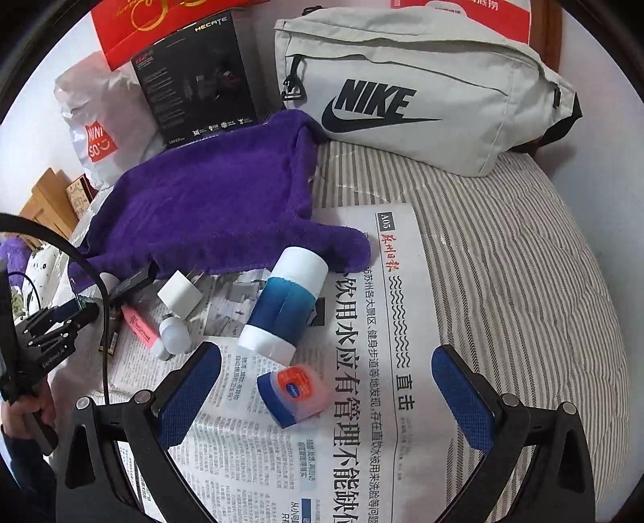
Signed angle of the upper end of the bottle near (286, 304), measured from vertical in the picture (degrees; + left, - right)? -24
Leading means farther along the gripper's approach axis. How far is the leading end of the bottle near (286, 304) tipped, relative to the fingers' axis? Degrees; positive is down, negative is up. -46
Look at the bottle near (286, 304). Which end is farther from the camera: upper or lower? Upper
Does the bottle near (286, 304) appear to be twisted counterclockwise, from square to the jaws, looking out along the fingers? Nope
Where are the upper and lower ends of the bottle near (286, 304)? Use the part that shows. (311, 251) and (263, 357)
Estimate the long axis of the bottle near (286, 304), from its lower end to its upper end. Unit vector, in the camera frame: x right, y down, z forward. (0.34, -0.80, 0.50)
